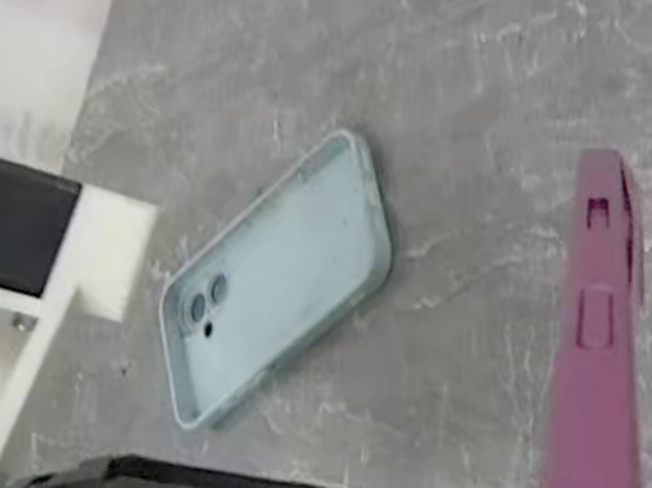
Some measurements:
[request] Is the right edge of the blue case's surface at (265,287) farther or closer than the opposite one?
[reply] Closer
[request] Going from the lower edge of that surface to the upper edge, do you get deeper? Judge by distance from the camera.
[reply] Yes
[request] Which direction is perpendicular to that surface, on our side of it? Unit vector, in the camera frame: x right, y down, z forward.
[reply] [-0.78, -0.19, -0.60]
